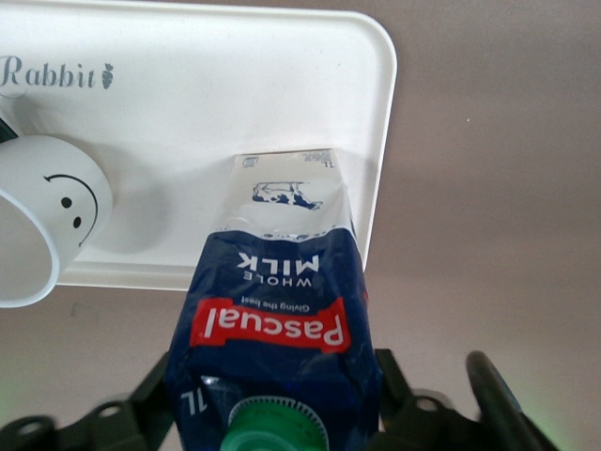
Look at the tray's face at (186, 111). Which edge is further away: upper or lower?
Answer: the lower edge
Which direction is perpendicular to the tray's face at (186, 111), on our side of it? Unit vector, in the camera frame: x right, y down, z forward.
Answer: (-0.01, 0.49, -0.87)
